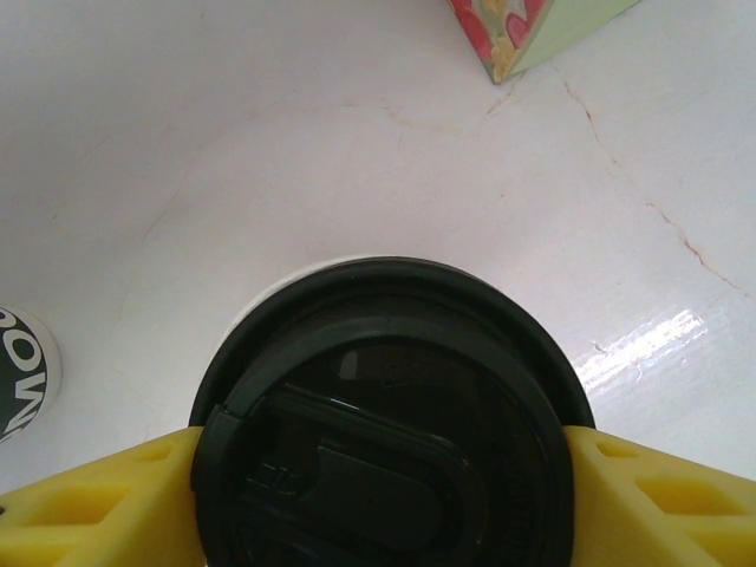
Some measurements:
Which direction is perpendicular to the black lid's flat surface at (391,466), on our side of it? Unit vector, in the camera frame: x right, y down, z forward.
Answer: x=-0.04, y=0.05, z=-1.00
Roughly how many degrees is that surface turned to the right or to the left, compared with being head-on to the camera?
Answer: 1 deg left
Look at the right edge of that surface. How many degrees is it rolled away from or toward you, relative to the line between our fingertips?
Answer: 1 deg toward
